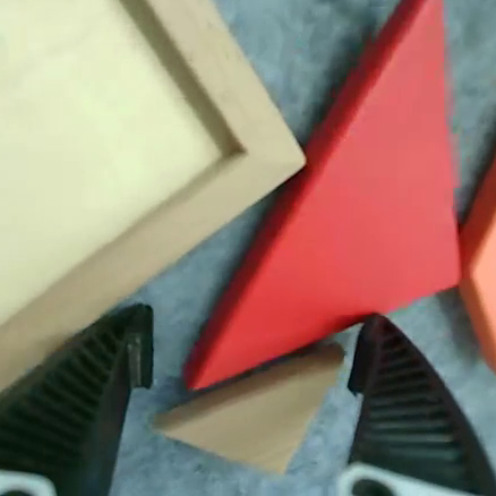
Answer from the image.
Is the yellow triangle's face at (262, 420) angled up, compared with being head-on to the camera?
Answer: No
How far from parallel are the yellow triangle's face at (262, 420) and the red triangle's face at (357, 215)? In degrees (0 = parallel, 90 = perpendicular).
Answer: 5 degrees
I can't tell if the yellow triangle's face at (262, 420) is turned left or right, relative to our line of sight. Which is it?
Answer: Right
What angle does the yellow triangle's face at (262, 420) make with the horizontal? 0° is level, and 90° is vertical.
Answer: 1 degree
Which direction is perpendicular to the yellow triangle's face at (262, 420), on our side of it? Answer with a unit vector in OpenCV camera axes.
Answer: (0.26, 0.30, -0.92)
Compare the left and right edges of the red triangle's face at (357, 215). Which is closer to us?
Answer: The left edge
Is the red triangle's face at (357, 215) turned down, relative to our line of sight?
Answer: Yes
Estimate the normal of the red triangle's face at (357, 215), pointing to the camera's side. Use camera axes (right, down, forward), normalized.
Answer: (0.31, 0.36, -0.88)
